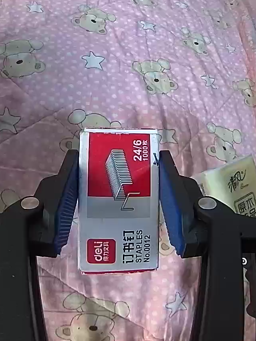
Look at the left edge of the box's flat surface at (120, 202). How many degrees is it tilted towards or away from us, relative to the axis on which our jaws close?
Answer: 4 degrees towards us.
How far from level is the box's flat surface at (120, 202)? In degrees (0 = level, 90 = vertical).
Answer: 17 degrees.
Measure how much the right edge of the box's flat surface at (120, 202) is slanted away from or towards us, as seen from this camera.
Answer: 6 degrees away from us.
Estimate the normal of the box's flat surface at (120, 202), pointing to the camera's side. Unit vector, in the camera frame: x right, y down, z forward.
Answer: (0.13, -0.07, -0.99)
